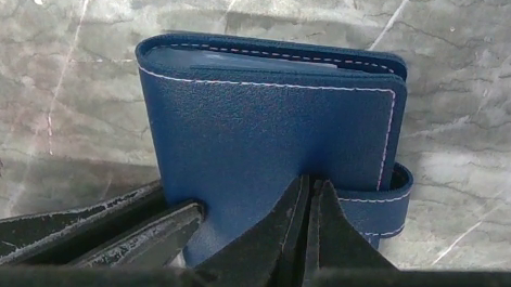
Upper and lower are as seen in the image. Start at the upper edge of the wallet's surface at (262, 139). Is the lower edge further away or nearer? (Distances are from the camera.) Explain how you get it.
Normal (right, down, forward): (-0.18, 0.65, -0.74)
Result: further away
